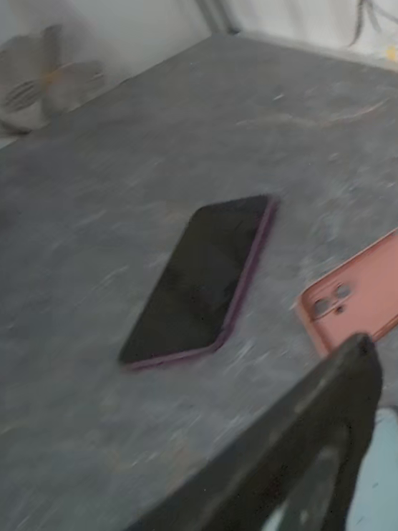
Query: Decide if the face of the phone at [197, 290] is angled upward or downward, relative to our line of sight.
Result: upward
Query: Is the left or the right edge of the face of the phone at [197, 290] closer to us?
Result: the right edge
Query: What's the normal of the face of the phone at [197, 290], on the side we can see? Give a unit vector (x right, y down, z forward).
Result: [-0.45, -0.62, -0.64]
